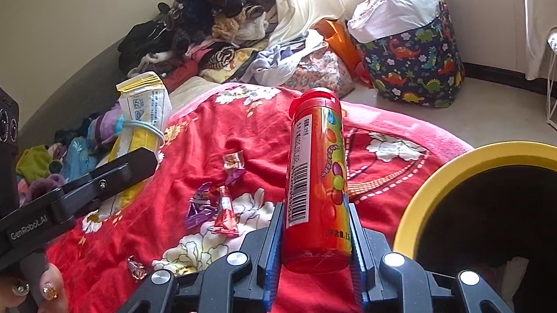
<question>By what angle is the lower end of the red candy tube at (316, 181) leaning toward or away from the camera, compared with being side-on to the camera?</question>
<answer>toward by 37 deg</answer>
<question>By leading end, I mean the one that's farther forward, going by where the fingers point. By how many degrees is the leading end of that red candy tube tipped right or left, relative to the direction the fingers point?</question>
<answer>right by 1 deg</answer>
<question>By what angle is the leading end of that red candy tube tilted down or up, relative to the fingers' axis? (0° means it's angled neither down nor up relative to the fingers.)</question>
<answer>up by 36 deg</answer>
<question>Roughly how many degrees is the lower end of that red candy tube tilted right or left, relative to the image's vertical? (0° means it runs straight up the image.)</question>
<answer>left by 1 deg</answer>
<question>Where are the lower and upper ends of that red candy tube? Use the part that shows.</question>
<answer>(314, 274) and (318, 88)</answer>
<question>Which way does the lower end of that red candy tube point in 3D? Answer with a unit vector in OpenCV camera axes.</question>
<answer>[-0.11, 0.79, -0.60]</answer>
